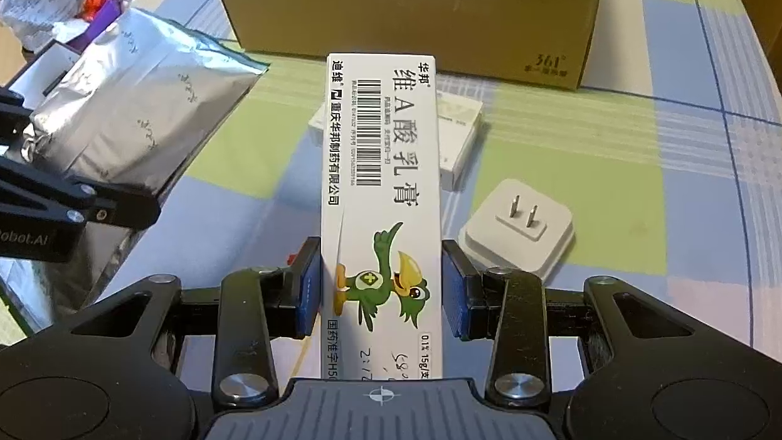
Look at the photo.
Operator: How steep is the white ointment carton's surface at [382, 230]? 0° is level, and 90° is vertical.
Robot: 23 degrees.
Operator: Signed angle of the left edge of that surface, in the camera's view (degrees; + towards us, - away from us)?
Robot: 3
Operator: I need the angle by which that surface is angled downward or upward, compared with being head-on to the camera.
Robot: Up by 7 degrees.
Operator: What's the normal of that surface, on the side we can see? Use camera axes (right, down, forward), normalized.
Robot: (0.07, -0.14, -0.99)
